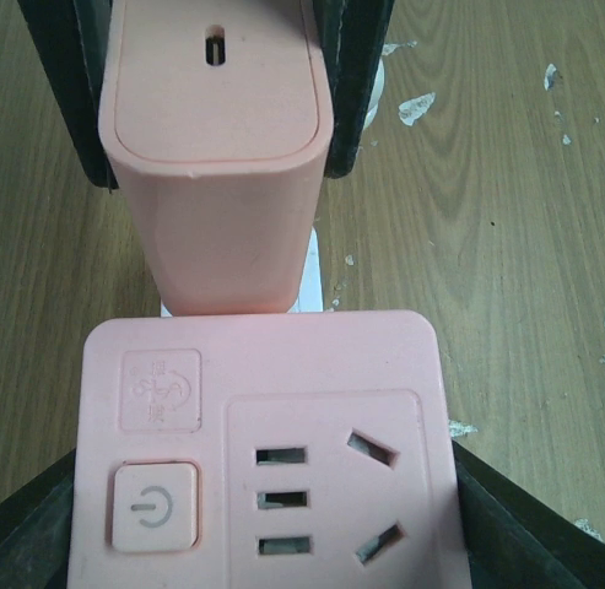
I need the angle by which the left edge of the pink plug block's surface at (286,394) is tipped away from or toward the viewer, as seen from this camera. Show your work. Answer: Normal (right, down, forward): x=0.12, y=-0.32, z=-0.94
Result: 5 deg toward the viewer
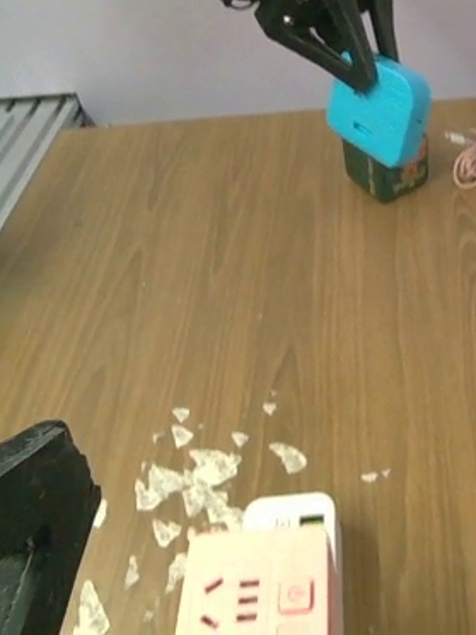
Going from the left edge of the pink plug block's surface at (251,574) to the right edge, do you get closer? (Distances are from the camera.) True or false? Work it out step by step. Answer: Normal (right, down, forward): x=-0.17, y=-0.69, z=-0.70
Result: true
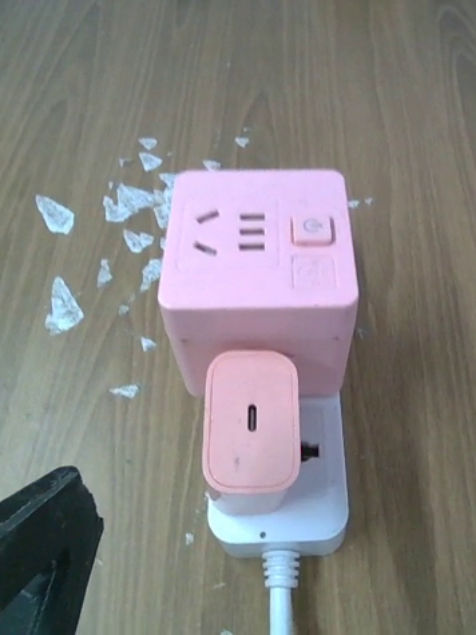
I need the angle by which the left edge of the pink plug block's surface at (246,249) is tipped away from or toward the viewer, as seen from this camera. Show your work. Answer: Normal (right, down, forward): x=-0.08, y=-0.55, z=-0.83
Result: 4 deg away from the viewer
